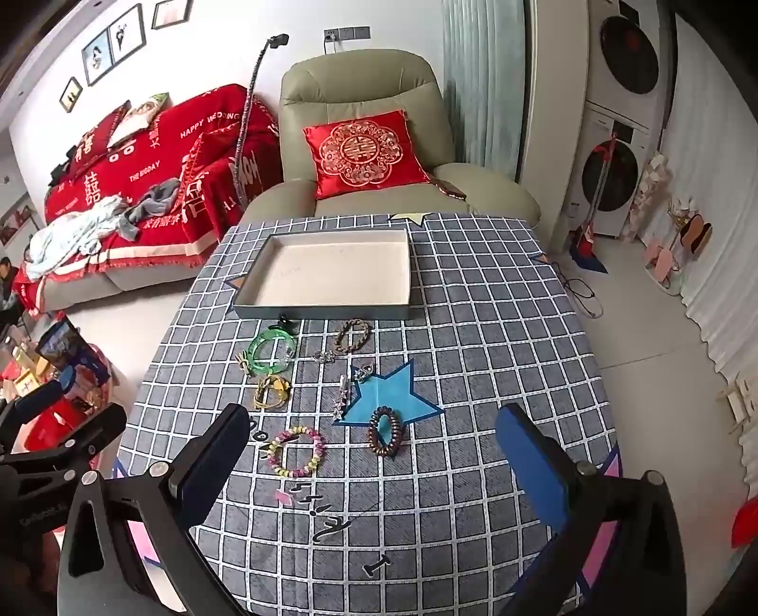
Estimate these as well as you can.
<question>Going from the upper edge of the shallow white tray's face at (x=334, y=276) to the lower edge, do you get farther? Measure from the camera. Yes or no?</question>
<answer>No.</answer>
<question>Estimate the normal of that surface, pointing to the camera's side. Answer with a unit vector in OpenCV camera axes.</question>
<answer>[-0.04, -0.67, -0.74]</answer>
